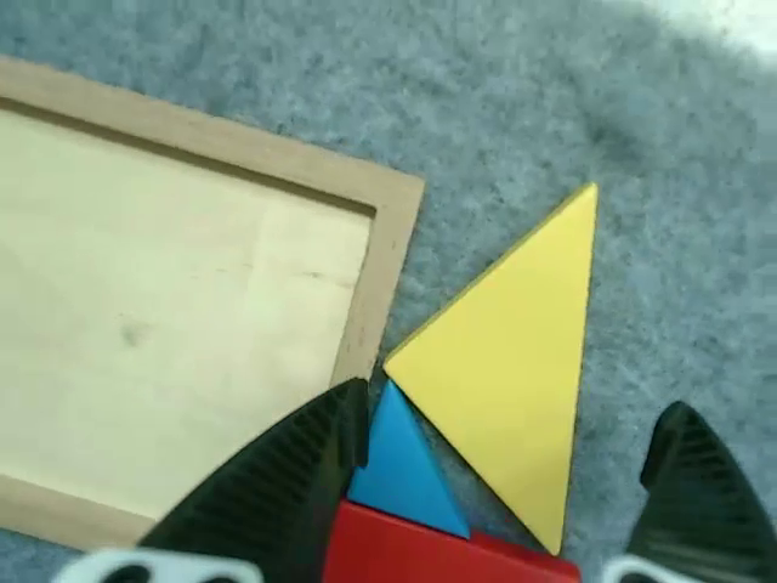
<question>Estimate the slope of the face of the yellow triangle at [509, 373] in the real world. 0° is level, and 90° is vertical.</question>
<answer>2°</answer>
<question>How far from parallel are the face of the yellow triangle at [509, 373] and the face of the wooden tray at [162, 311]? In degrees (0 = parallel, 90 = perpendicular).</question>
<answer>2°</answer>
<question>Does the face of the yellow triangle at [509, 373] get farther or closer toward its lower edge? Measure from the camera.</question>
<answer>Farther</answer>
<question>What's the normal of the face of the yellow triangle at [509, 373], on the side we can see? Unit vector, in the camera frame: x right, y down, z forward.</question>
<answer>x=-0.05, y=0.16, z=-0.99</answer>
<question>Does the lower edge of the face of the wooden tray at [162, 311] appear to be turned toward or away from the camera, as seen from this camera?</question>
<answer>Away</answer>
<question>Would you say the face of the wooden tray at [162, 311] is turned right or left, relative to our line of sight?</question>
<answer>Left</answer>
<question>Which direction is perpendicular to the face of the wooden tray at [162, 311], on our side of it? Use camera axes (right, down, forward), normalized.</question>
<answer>x=-0.08, y=0.14, z=-0.99</answer>
